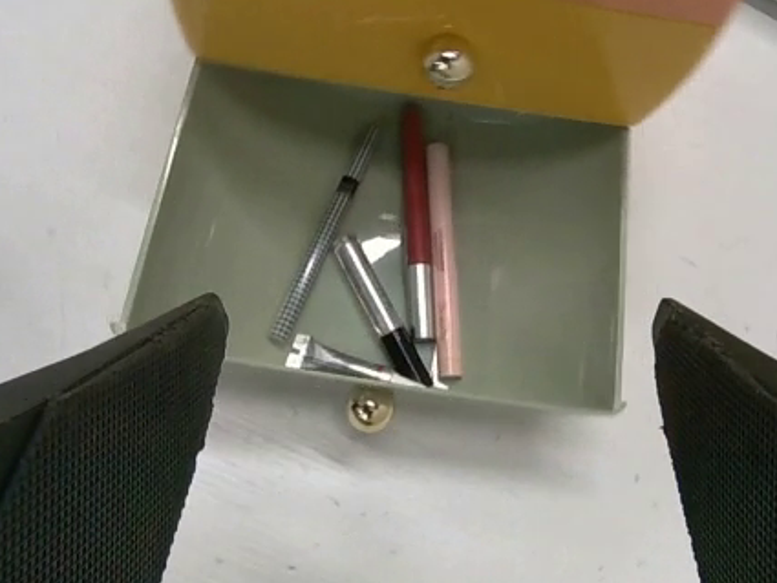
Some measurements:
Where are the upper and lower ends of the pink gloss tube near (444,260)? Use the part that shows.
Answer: (437,143) and (451,379)
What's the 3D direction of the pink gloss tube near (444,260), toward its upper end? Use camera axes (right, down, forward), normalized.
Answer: x=-0.04, y=-0.97, z=0.23
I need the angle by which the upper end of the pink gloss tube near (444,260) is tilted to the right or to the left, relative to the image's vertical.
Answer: to the left by 4 degrees
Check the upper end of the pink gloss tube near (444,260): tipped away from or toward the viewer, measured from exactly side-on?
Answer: away from the viewer
